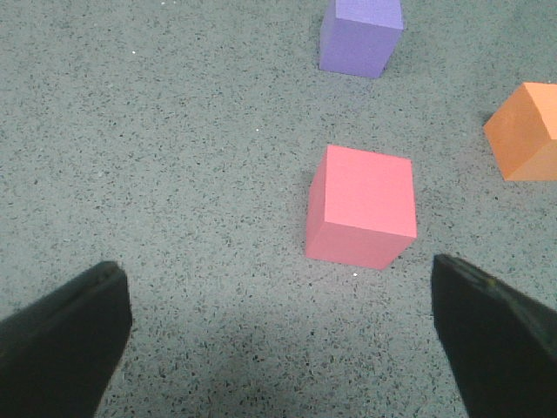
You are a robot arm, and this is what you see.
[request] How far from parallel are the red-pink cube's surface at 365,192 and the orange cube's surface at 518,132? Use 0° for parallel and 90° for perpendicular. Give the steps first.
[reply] Normal (right, down, forward): [0.15, -0.45, -0.88]
Other normal: [-0.98, 0.04, -0.18]
Result: 89 degrees.
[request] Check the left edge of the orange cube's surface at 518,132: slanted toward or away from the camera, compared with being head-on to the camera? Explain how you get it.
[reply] Normal (right, down, forward): [-0.98, 0.04, -0.18]
Result: Away.
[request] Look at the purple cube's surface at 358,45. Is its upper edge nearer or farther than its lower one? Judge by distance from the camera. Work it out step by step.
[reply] Normal (right, down, forward): [-0.10, 0.88, -0.46]
Result: Nearer.
